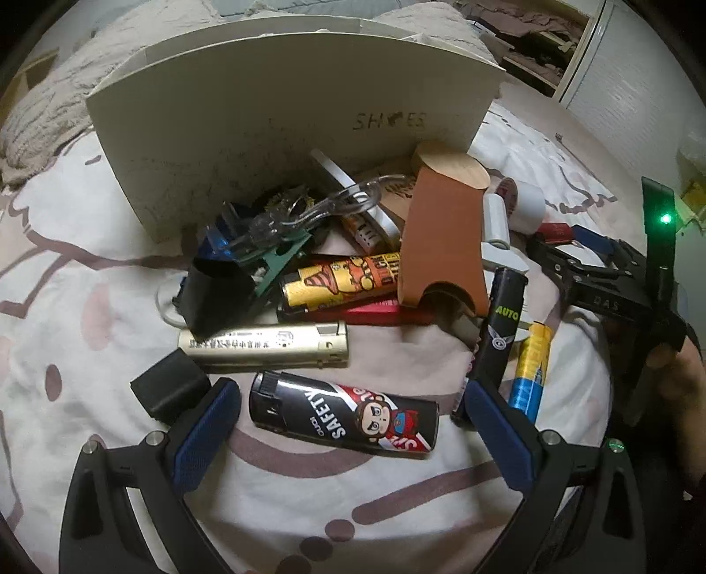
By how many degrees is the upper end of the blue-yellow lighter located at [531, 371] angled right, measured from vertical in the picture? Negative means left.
12
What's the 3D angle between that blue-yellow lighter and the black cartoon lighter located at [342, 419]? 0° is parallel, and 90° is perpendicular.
72°.
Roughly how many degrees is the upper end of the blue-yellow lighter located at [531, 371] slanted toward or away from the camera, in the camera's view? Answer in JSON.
{"direction": "away", "degrees": 28}
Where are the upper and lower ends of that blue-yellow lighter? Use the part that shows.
[540, 321] and [518, 419]
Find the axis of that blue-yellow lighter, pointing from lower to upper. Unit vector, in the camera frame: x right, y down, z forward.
(0.49, -0.72, 0.49)
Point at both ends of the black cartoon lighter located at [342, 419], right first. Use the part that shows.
[437, 434] and [248, 395]
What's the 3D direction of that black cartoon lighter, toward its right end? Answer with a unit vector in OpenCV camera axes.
(0.97, 0.23, 0.02)
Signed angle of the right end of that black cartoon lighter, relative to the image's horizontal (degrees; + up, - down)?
-12
